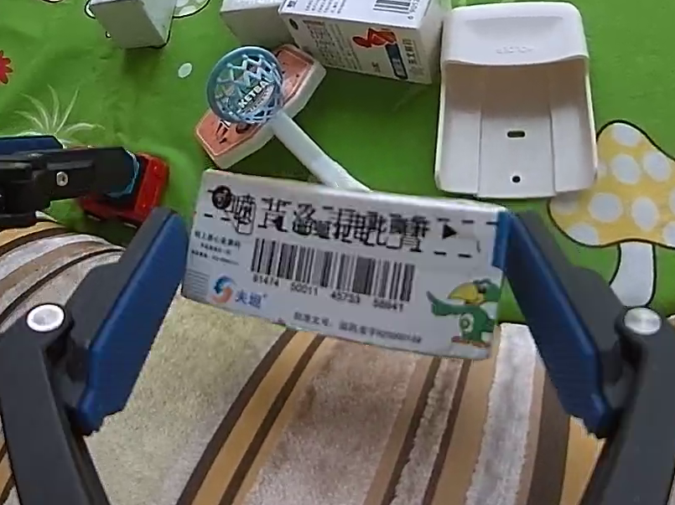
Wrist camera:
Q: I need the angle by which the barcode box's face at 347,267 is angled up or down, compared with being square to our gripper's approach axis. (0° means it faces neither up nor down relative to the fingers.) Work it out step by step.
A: Normal (right, down, forward): (-0.31, -0.03, -0.95)
Fingers: (0.01, -0.57, 0.82)
Result: Up by 36 deg.
